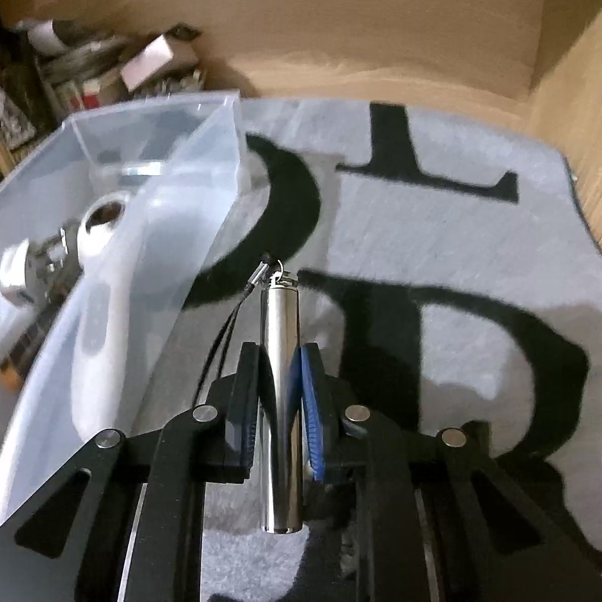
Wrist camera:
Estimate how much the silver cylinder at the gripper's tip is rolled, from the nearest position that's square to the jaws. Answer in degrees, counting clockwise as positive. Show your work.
Ends: upper x=277, y=273; lower x=285, y=533
Axis, lower to upper (right, down, forward): (-0.06, -0.92, 0.40)
Fingers: (-0.08, -0.33, 0.94)
Result: -2
